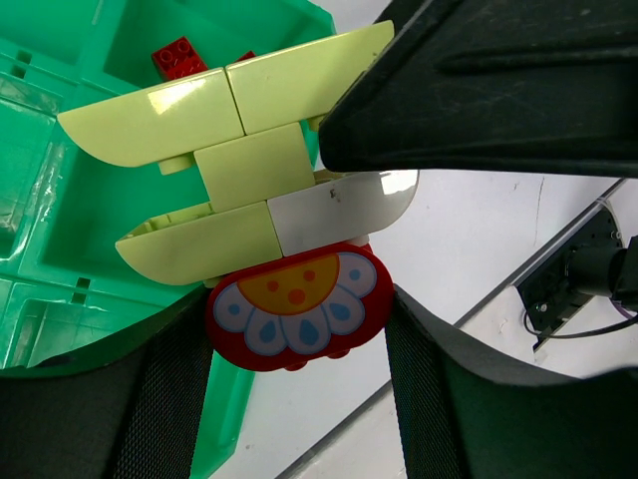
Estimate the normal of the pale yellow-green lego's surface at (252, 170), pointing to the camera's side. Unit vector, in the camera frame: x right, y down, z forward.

[0.11, 0.30, -0.95]

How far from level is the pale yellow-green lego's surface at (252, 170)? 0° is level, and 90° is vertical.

22°

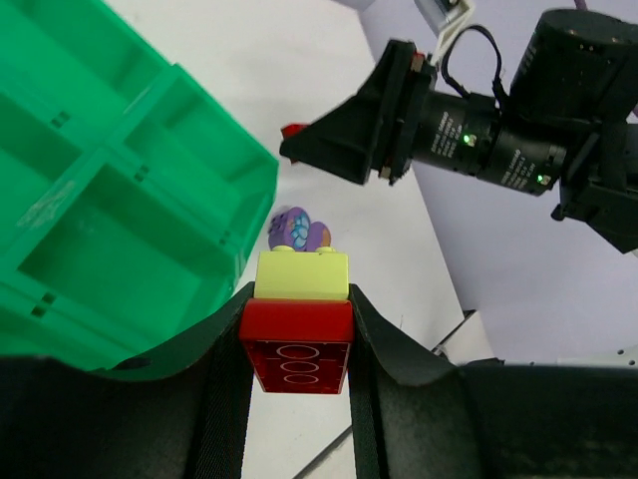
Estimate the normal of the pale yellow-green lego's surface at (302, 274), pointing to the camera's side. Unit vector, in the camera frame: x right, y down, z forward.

[0.02, -0.51, -0.86]

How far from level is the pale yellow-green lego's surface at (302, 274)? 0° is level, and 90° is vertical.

44°

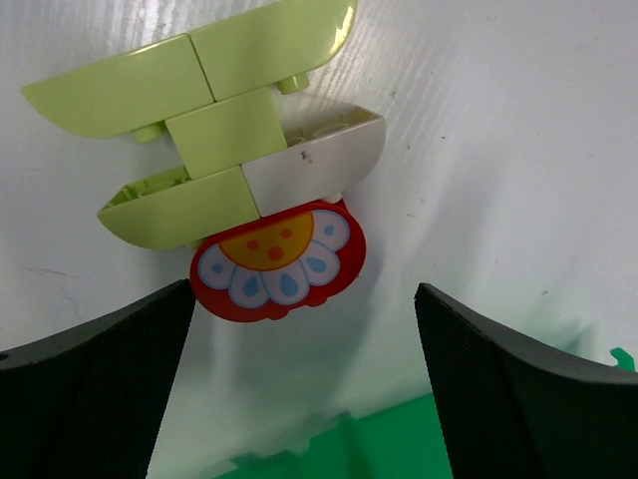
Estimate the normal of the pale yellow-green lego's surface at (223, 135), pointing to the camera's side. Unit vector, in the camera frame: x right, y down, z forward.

[0.17, 0.40, -0.90]

